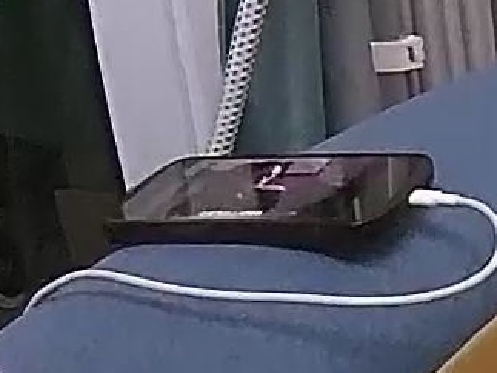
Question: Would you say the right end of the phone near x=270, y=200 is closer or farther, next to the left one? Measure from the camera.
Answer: Closer

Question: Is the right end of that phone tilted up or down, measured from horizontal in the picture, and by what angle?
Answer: Up by 2°

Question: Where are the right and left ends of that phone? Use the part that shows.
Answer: x=432, y=197 and x=109, y=209

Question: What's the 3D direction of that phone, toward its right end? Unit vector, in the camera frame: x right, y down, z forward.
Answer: (0.88, 0.00, -0.47)

